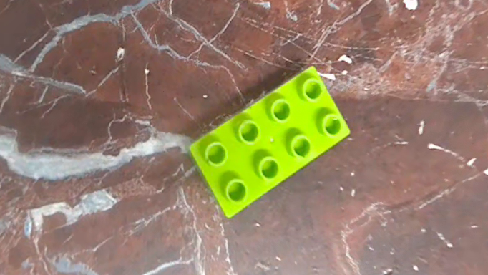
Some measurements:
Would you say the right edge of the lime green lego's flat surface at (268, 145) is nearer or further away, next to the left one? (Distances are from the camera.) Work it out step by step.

Normal (right, down, forward): x=0.25, y=-0.03, z=-0.97
Result: further away

